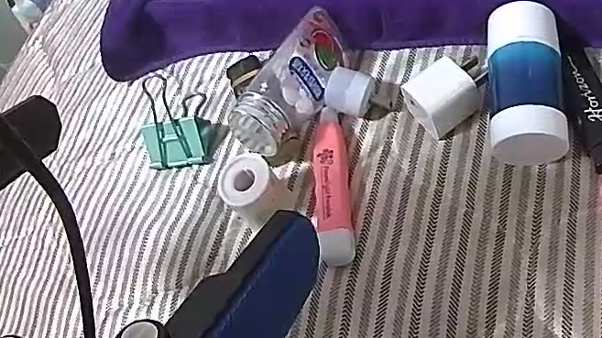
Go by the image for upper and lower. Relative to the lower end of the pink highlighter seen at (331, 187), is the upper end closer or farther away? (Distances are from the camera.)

farther away

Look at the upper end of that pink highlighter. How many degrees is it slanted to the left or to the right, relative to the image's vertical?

left by 4°

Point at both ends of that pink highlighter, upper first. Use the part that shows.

(328, 108) and (338, 266)

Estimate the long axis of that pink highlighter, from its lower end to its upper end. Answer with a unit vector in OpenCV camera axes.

x=0.00, y=-0.83, z=0.56

